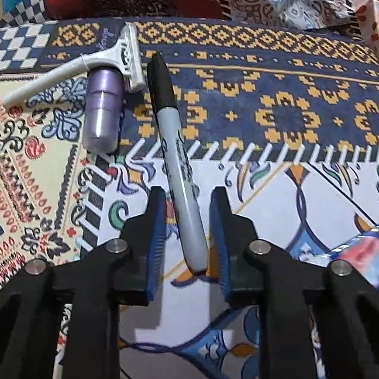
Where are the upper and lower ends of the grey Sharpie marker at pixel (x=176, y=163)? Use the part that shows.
(x=153, y=53) and (x=202, y=272)
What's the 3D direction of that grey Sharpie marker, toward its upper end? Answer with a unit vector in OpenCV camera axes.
(-0.22, -0.94, 0.27)
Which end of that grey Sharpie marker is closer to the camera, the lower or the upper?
Lower
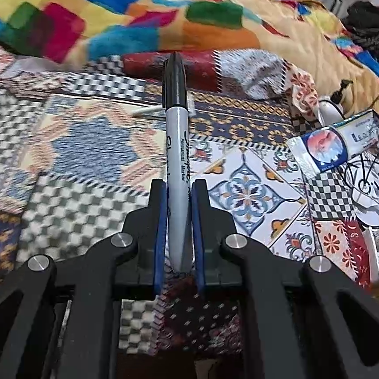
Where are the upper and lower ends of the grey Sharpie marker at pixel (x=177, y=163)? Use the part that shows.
(x=174, y=53) and (x=180, y=273)
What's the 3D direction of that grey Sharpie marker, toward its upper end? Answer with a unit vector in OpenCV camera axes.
(-0.04, -0.94, 0.33)
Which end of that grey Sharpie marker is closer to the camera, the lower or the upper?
Lower
